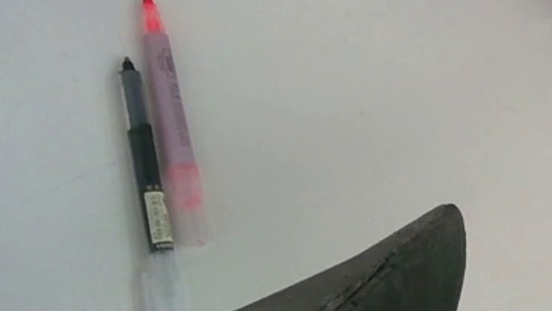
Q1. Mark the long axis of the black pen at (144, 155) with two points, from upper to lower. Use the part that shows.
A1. (126, 58) and (162, 251)

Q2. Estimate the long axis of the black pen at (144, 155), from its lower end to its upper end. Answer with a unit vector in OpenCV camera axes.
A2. x=-0.20, y=-0.89, z=0.40

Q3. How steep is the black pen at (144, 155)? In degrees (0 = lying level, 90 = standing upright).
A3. 1 degree.

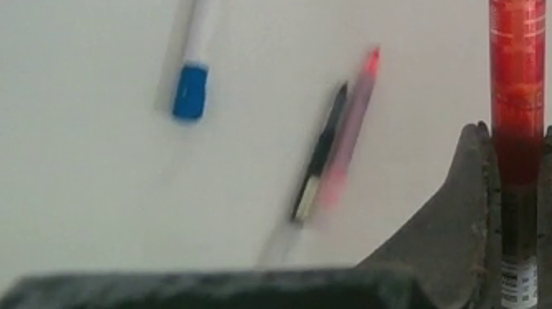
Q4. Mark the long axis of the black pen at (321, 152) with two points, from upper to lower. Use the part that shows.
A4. (346, 83) and (295, 224)

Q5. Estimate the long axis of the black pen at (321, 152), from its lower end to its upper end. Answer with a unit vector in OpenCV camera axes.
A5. x=0.31, y=-0.85, z=0.43

